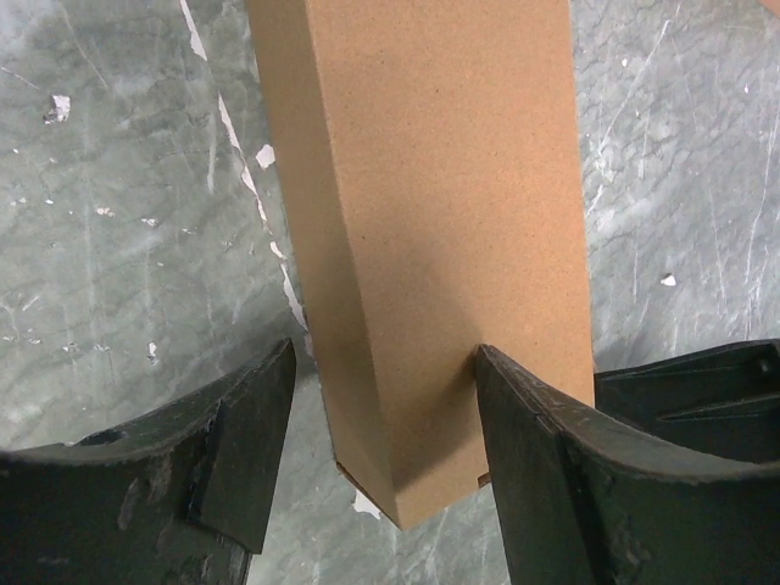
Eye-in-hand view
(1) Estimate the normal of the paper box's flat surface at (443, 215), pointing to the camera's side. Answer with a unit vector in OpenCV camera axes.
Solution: x=0.48, y=0.12, z=-0.87
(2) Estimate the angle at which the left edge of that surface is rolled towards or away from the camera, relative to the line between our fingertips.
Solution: Towards the camera by 30°.
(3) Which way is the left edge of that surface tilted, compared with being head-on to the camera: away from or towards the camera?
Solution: Towards the camera.
